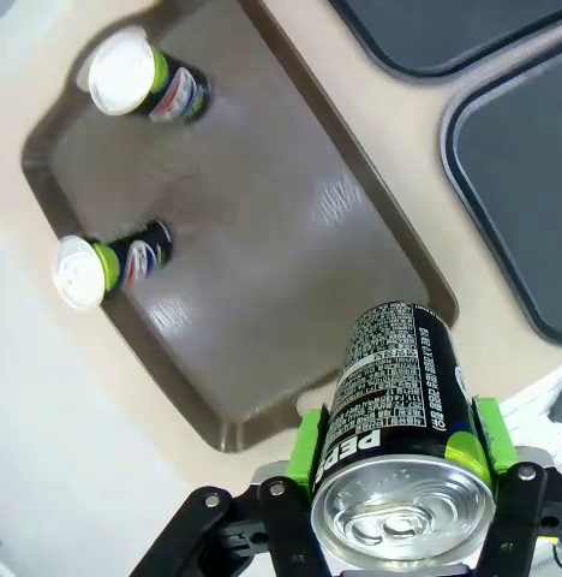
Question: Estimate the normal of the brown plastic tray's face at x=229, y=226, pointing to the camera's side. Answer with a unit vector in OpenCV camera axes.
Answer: (-0.19, 0.27, -0.94)

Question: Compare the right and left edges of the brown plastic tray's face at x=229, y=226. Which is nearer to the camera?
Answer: Right

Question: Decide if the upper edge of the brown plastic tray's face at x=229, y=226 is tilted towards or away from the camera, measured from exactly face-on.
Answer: Towards

